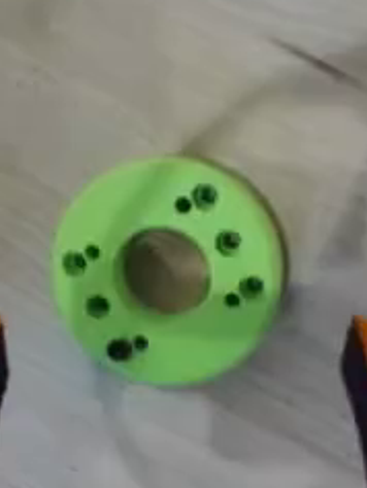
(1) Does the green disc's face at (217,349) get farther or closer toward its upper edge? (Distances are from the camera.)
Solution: closer
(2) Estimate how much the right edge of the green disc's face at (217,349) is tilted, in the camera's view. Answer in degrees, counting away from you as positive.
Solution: -8
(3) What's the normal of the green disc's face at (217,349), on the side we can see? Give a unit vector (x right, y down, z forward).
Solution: (-0.18, 0.12, -0.98)
